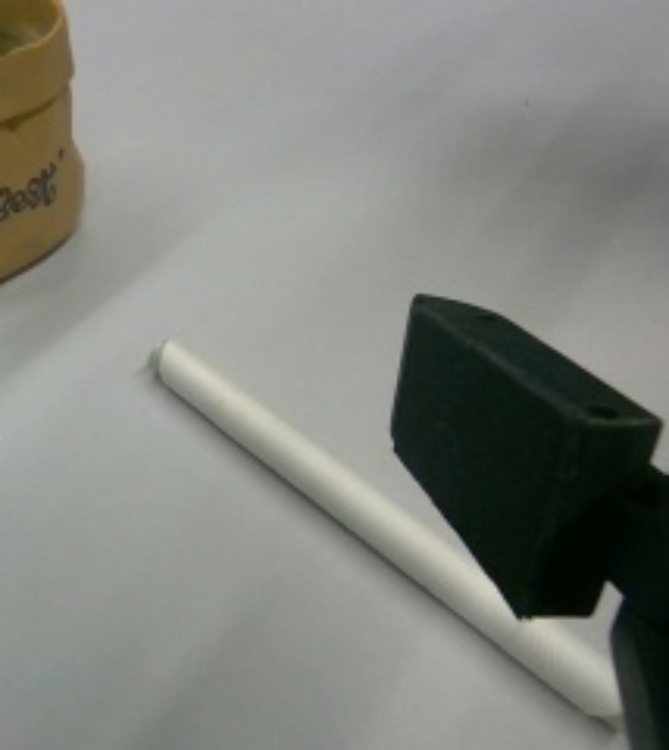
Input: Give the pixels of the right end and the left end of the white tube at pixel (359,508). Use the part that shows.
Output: (627,714) and (155,351)
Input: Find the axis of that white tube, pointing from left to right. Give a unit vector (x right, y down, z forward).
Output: x=0.79, y=0.56, z=-0.26
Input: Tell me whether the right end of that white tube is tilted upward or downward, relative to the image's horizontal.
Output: Downward
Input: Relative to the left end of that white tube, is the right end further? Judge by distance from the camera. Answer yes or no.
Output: No
